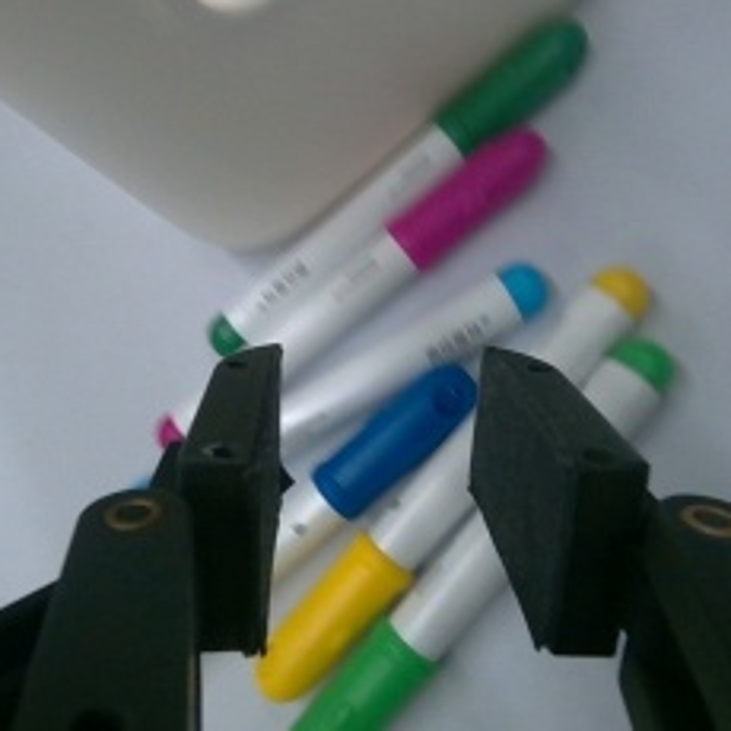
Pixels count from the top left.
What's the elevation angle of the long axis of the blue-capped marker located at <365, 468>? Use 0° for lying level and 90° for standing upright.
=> 0 degrees
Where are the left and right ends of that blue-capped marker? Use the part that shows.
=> <259, 561> and <469, 377>
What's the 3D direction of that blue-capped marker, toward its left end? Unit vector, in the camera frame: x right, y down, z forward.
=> [-0.74, 0.67, 0.06]
